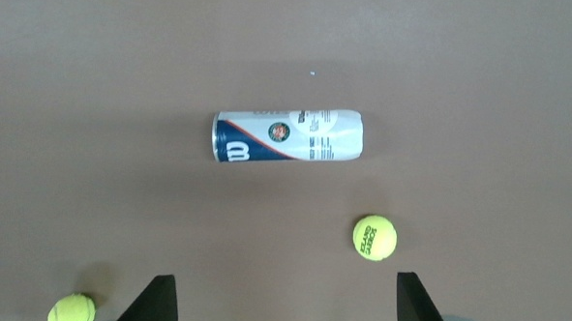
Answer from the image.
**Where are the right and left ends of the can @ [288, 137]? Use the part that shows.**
[362, 135] and [212, 138]

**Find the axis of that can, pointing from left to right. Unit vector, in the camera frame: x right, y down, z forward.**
(1.00, -0.02, -0.05)

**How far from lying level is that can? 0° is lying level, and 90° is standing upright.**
1 degree.

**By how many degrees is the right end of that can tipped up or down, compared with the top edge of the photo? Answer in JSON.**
{"direction": "up", "degrees": 1}

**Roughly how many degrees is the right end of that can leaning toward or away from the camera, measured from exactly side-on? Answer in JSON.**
{"direction": "toward", "degrees": 2}

